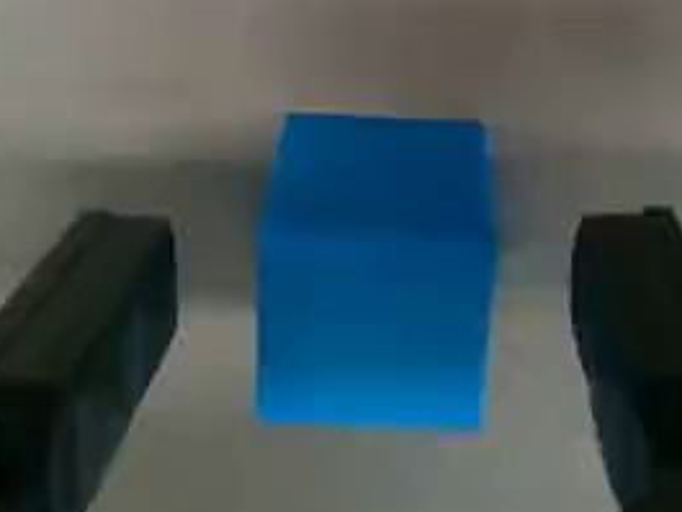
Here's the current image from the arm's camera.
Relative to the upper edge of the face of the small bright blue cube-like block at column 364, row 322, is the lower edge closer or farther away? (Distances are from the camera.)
farther away
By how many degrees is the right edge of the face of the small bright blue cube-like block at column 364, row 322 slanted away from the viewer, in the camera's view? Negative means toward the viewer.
-3
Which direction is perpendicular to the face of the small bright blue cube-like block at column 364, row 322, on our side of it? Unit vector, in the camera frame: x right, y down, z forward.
x=-0.07, y=0.54, z=-0.84
